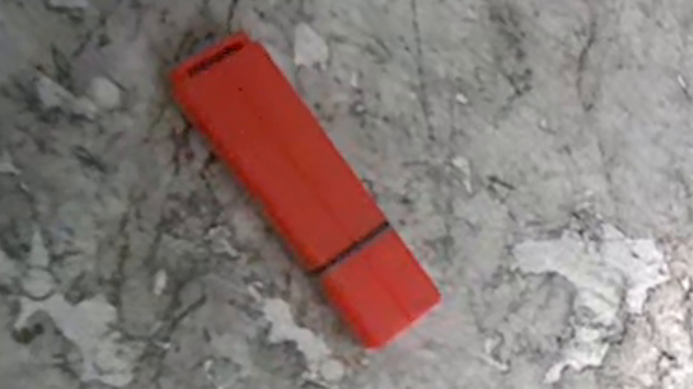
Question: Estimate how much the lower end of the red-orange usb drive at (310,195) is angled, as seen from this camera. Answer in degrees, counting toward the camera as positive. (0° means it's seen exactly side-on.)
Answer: -3

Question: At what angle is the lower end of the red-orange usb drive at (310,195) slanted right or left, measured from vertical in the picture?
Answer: Right by 38°

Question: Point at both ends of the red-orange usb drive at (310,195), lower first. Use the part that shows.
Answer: (411,325) and (199,51)

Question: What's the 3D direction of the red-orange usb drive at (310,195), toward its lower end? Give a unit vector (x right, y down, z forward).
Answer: x=0.59, y=0.81, z=0.07

